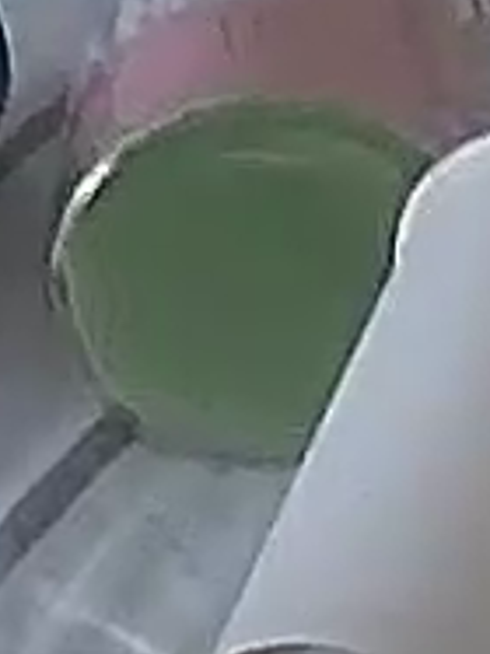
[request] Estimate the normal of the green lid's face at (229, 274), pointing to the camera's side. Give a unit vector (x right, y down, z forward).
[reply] x=-0.08, y=0.49, z=-0.87
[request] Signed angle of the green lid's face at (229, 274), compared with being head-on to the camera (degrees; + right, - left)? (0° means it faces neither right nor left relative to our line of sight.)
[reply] -6
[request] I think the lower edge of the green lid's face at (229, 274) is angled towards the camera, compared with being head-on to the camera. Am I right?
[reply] No
